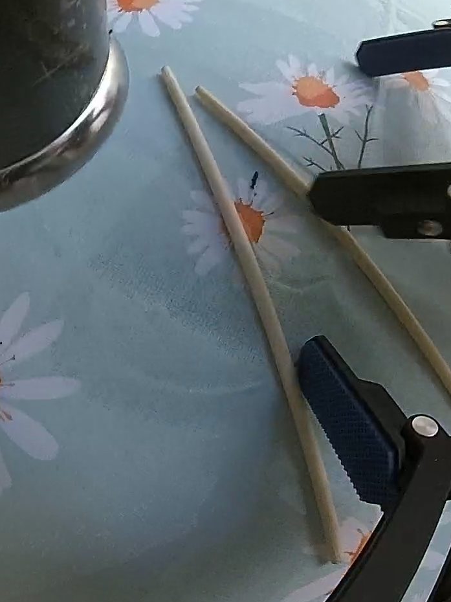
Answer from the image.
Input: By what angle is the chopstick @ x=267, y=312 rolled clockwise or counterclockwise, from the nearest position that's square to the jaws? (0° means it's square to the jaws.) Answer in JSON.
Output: {"direction": "counterclockwise", "degrees": 20}
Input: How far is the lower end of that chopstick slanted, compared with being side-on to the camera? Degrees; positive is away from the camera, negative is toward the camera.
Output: -7
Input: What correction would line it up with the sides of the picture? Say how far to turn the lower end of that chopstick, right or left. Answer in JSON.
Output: {"turn": "left", "degrees": 20}
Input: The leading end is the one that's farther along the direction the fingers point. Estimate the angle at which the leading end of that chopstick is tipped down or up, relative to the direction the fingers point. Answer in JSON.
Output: {"direction": "up", "degrees": 51}
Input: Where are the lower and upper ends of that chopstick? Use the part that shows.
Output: x=339, y=562 and x=163, y=67
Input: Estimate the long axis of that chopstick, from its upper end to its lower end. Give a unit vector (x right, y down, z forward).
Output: [0.34, 0.93, -0.14]
